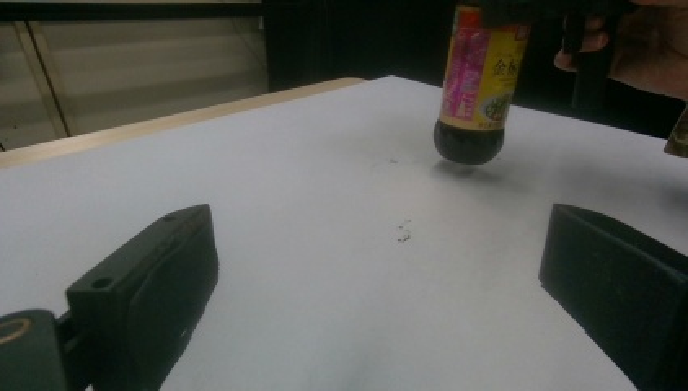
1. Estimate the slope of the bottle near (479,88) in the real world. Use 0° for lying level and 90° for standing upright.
86 degrees.
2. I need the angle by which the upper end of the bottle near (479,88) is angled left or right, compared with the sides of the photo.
Right by 13 degrees.
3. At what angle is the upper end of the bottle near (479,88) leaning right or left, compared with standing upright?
Left by 2 degrees.
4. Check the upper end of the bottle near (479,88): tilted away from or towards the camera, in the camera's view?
Towards.
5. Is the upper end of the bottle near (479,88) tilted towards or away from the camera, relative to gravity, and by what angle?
Away by 3 degrees.
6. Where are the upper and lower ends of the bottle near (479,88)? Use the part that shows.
(498,2) and (462,162)
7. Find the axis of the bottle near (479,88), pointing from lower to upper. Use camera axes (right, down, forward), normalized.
[0.05, -0.88, -0.48]
